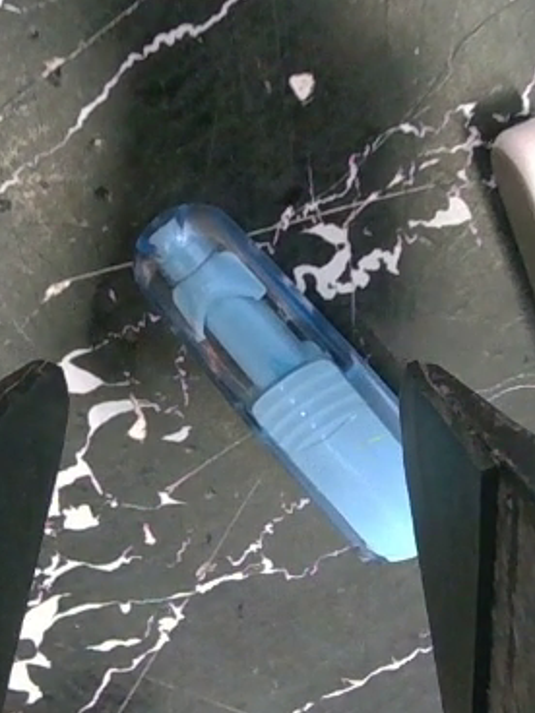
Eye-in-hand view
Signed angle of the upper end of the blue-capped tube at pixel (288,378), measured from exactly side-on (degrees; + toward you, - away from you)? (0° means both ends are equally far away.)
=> 16
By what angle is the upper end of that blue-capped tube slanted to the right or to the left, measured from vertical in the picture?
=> To the left by 37°.
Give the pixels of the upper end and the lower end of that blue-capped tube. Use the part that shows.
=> (162,213) and (419,551)
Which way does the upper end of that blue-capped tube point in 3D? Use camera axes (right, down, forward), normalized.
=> [-0.59, -0.77, -0.23]
